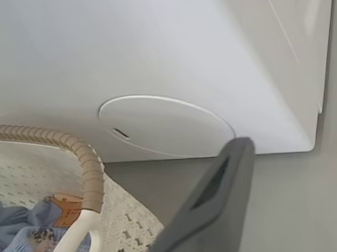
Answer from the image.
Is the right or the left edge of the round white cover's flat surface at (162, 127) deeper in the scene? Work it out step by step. Normal (right, down, forward): [-0.23, 0.88, -0.43]
Result: the left edge
